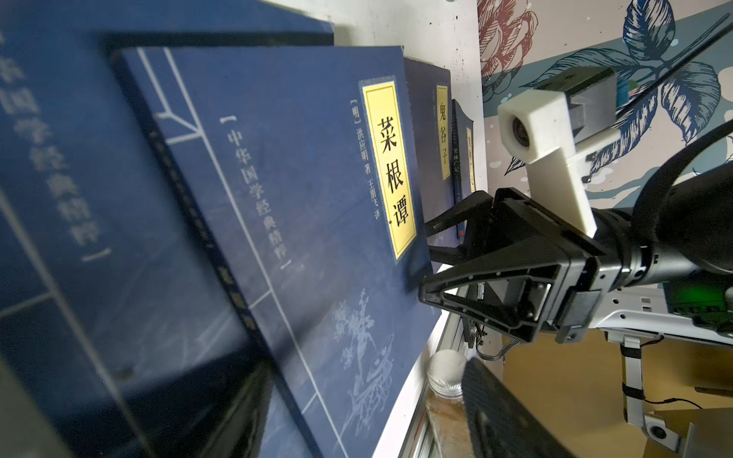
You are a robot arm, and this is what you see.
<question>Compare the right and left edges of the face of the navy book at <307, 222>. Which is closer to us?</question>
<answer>Left.</answer>
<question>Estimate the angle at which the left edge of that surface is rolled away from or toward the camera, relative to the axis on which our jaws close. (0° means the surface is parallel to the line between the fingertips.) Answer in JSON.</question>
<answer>{"direction": "toward", "degrees": 53}</answer>
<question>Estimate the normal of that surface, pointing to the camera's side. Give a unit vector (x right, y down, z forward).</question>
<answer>x=0.81, y=0.05, z=-0.59</answer>
